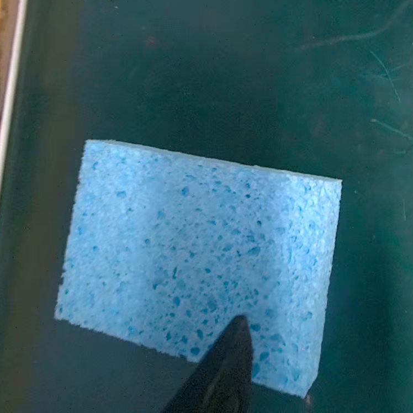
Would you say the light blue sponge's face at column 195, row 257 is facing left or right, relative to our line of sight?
Left
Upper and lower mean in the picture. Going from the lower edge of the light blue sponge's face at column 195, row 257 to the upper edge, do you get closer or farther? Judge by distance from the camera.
Closer
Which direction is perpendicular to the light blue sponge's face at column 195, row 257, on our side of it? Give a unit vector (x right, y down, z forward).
(-0.57, 0.12, -0.81)
